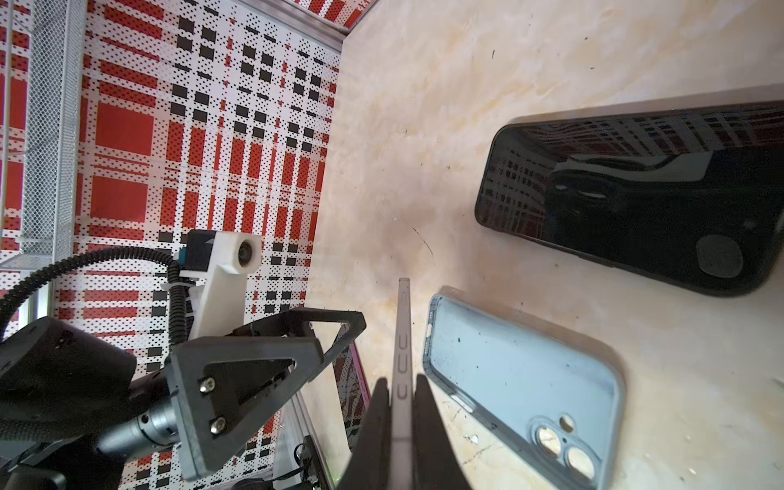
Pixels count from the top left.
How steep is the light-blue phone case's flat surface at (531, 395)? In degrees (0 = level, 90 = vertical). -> 0°
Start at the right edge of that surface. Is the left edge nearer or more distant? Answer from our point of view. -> more distant
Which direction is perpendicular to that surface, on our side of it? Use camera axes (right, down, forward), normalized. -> (-0.84, -0.09, -0.53)
